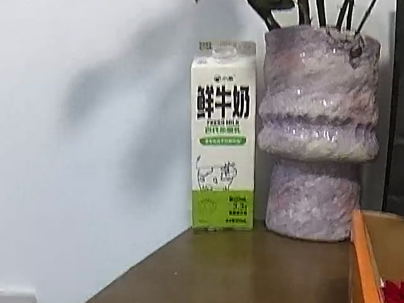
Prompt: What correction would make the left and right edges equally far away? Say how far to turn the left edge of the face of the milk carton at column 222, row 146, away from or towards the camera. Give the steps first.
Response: Normal (right, down, forward): [-0.11, 0.06, -0.99]
Result: Turn it towards the camera by 4 degrees

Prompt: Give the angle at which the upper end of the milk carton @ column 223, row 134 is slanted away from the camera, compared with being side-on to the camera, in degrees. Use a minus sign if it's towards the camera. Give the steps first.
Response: Ends: upper column 222, row 41; lower column 224, row 229
Axis, lower to upper (right, down, forward): [-0.03, -1.00, -0.05]
Result: -1

